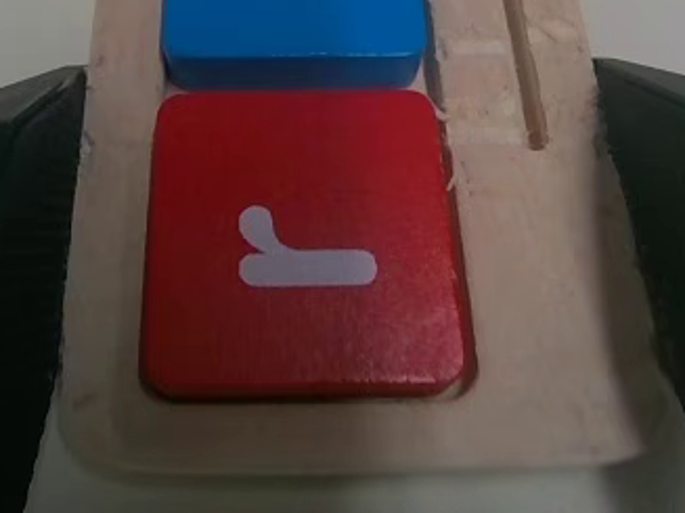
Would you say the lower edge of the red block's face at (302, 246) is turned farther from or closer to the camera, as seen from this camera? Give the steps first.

Normal (right, down, forward): x=0.16, y=-0.32, z=-0.93
Result: Closer

